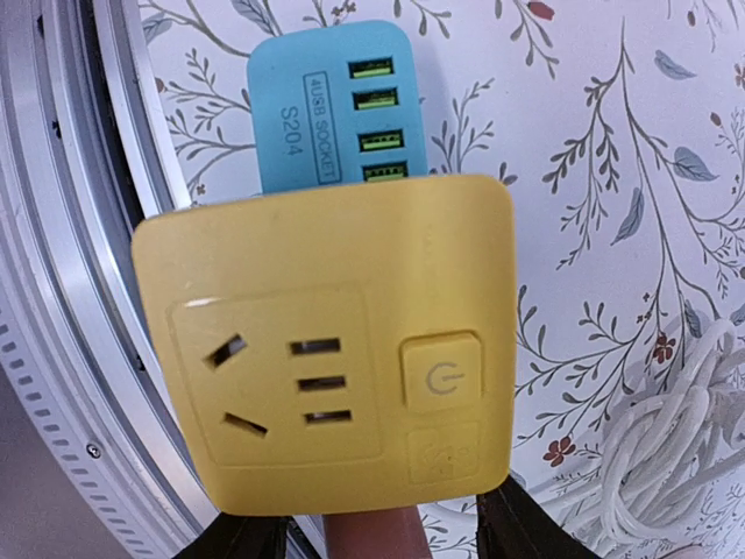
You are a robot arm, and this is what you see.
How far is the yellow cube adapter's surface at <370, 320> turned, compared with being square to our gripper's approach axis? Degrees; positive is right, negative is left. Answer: 2
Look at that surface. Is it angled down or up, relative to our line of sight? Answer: Down
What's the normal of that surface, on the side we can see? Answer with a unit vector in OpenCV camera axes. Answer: (0.03, 0.24, -0.97)
